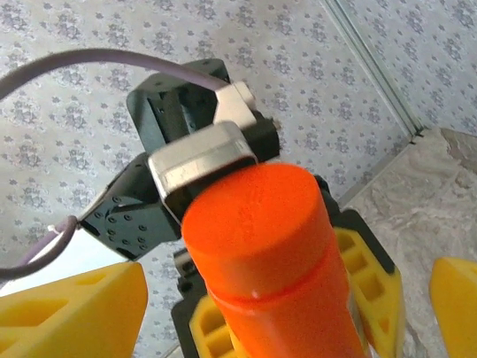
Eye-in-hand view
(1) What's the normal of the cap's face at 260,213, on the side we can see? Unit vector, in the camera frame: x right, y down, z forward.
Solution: x=-0.33, y=-0.79, z=-0.52
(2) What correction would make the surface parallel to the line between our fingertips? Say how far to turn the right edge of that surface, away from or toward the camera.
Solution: turn it away from the camera by 14 degrees
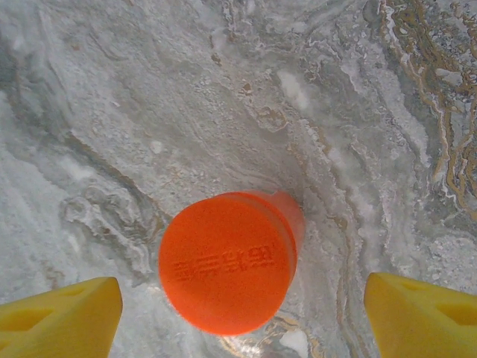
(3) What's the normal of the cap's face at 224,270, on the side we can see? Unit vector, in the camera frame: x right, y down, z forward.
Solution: x=-0.29, y=-0.02, z=-0.96
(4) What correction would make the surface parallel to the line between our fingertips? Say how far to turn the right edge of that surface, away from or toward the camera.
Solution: turn it away from the camera by 16 degrees
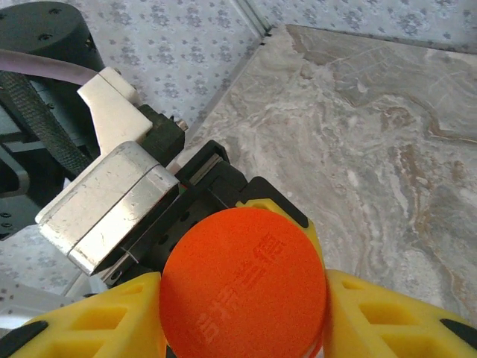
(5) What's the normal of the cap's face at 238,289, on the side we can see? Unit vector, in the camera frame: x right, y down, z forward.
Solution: x=-0.10, y=-0.52, z=-0.85
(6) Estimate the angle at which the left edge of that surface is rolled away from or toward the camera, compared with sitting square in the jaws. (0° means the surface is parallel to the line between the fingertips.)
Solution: away from the camera by 5 degrees
